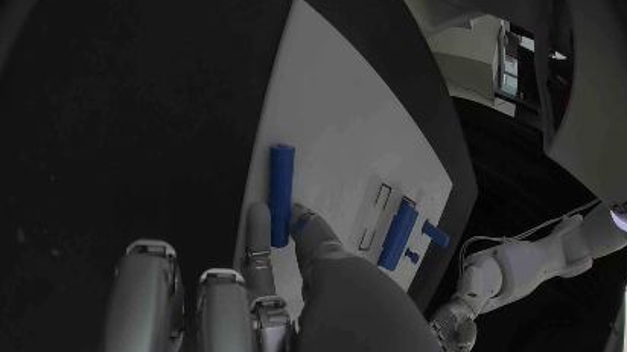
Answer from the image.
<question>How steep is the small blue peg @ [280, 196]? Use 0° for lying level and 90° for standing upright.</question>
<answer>3°</answer>
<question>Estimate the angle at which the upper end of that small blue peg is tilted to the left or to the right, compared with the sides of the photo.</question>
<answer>1° to the right</answer>
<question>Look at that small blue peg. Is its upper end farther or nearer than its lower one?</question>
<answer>Nearer</answer>
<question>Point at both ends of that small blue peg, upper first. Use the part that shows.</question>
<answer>[281, 143] and [280, 247]</answer>
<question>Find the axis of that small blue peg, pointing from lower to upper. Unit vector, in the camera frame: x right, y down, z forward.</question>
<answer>[0.10, -0.94, -0.32]</answer>
